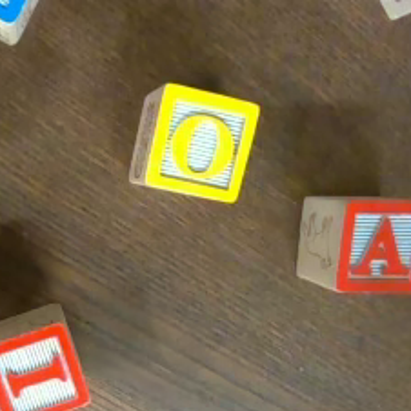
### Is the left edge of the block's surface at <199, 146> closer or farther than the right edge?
Closer

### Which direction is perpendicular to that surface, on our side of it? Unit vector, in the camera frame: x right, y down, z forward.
(0.28, 0.05, -0.96)

